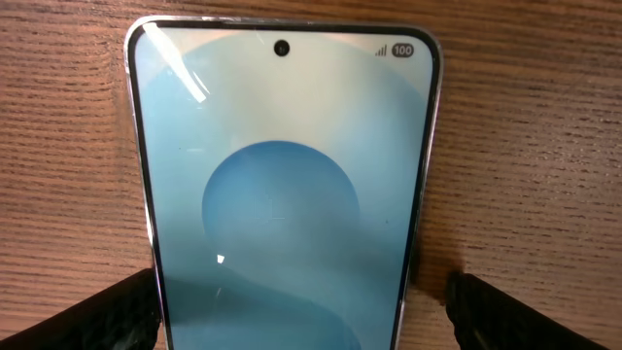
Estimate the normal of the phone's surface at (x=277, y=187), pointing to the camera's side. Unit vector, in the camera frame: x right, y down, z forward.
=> (0.01, 0.30, -0.95)
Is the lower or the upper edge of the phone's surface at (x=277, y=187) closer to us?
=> the upper edge
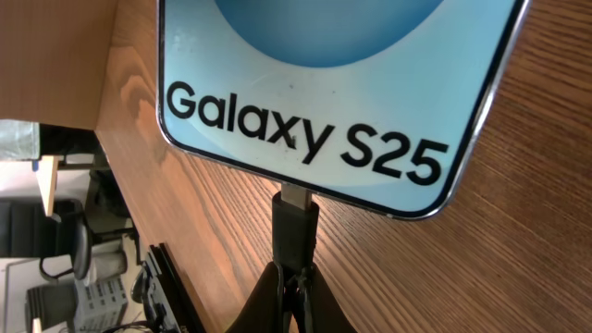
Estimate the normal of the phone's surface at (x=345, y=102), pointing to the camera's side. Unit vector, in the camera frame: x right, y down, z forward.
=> (-0.34, 0.25, -0.91)
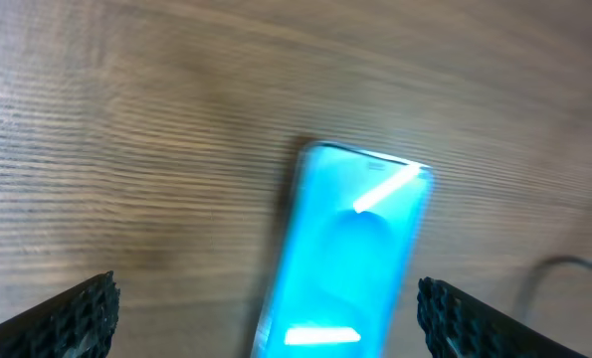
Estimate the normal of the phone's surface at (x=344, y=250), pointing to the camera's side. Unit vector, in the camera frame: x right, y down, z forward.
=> (0.42, 0.22, -0.88)
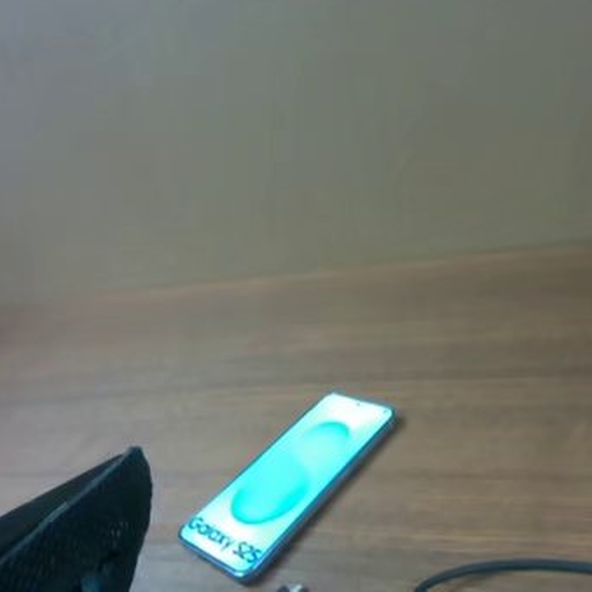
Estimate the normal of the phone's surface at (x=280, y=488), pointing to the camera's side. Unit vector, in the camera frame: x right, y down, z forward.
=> (-0.30, -0.87, -0.39)
